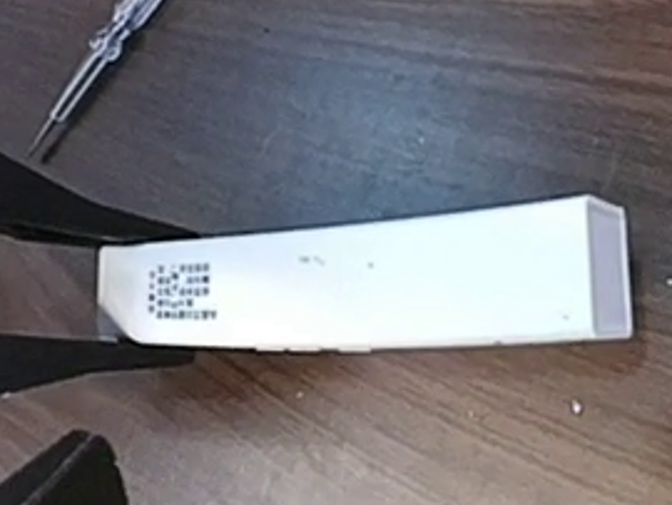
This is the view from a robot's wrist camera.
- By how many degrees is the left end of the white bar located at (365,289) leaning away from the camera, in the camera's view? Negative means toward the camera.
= 38
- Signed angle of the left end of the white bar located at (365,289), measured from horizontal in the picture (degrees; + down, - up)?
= 3
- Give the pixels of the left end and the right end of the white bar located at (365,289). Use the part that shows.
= (100,295) and (630,266)
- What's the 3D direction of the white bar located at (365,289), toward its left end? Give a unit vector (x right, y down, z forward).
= [-0.80, 0.07, 0.59]
